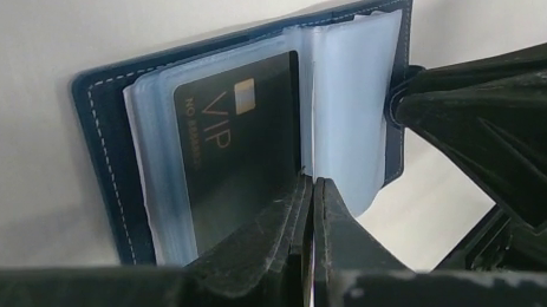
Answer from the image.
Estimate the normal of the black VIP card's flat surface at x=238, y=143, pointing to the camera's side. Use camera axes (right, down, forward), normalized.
(0.69, 0.31, -0.66)
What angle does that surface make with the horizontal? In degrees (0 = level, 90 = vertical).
1°
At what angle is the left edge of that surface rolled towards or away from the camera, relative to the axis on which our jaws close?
50° towards the camera
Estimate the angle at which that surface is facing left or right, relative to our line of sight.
42° right
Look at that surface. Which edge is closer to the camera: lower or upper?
the upper edge
